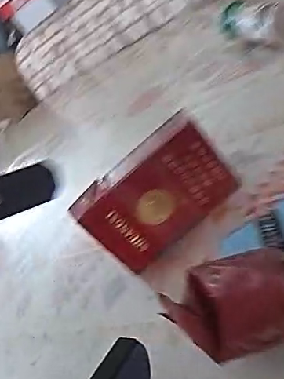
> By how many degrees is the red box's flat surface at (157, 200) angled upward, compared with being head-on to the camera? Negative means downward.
-24
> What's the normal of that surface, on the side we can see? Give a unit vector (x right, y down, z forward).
[0.21, 0.38, -0.90]
